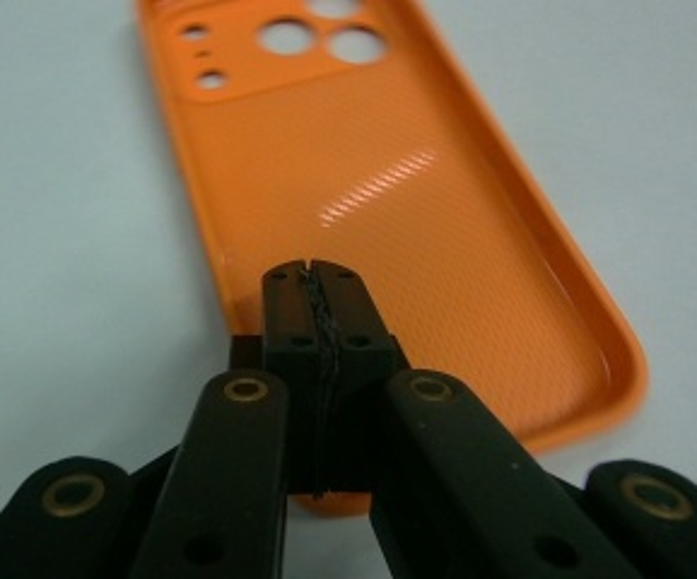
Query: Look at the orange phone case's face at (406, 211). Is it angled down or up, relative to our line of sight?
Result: Up
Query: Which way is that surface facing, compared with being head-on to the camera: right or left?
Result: Right
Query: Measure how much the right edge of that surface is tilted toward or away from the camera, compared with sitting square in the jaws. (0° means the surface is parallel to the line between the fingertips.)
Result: Toward the camera by 2 degrees
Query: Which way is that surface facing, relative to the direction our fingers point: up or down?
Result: Up
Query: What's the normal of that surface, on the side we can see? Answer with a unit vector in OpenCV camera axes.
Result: [0.13, -0.42, -0.90]
